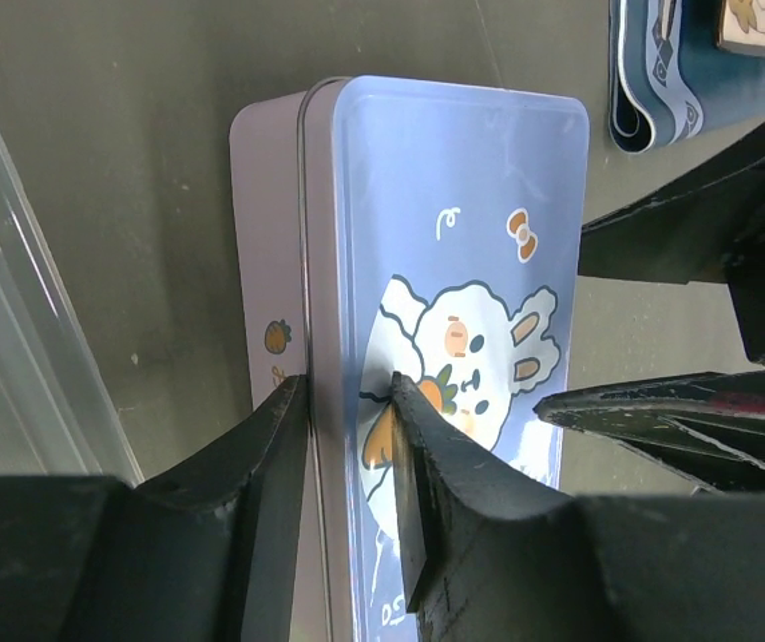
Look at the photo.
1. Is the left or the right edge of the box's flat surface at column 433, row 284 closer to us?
the left edge
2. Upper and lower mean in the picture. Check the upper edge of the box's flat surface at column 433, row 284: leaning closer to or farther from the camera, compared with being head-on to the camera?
closer to the camera
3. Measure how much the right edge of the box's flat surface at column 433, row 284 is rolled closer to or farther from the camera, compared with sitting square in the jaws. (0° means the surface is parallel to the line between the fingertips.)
39° farther from the camera
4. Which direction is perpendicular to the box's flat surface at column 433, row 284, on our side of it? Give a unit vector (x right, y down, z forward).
(0.67, 0.20, -0.71)
